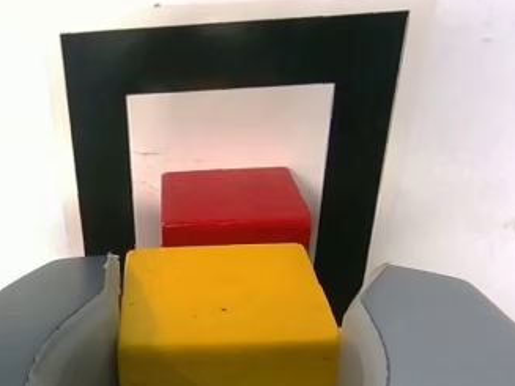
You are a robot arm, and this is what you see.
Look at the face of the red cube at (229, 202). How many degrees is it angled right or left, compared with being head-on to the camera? 1 deg right
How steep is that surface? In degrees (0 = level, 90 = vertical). 89 deg
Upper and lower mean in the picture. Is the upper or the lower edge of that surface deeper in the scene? upper
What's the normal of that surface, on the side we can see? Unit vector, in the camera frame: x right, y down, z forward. (0.03, -0.92, -0.39)
